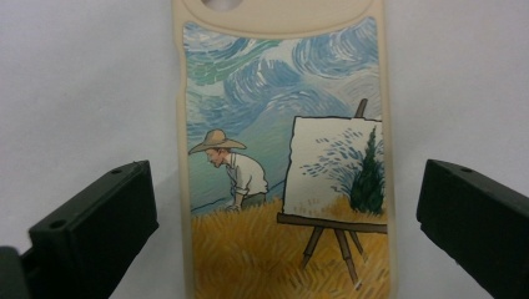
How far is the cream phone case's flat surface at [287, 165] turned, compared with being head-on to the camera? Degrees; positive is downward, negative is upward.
0
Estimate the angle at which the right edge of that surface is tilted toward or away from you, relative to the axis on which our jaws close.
away by 2°
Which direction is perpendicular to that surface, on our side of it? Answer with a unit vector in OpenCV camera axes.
x=0.04, y=-0.06, z=-1.00
